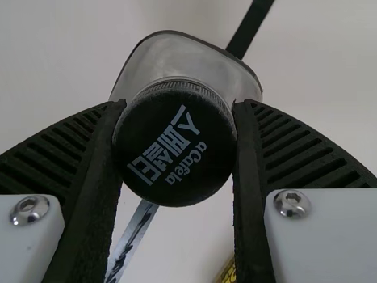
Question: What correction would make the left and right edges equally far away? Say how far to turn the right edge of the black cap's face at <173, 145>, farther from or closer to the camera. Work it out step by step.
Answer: Normal (right, down, forward): x=-0.07, y=0.36, z=-0.93
Result: turn it farther from the camera by 7°

